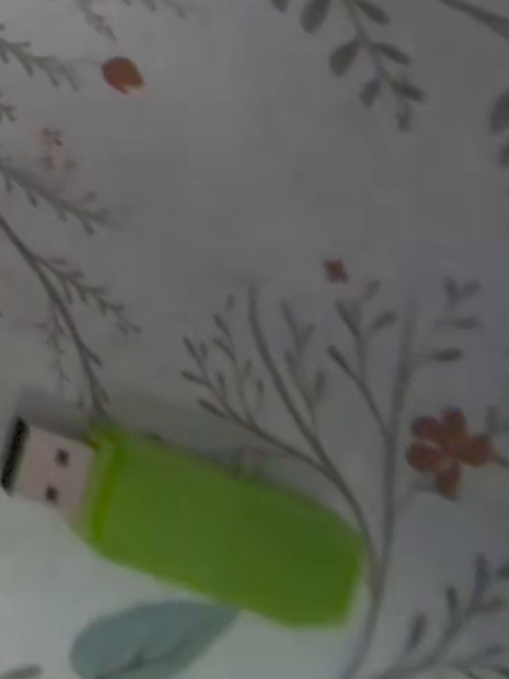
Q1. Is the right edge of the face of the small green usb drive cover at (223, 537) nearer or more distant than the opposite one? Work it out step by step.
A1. Normal (right, down, forward): (0.64, 0.29, -0.72)
Result: more distant

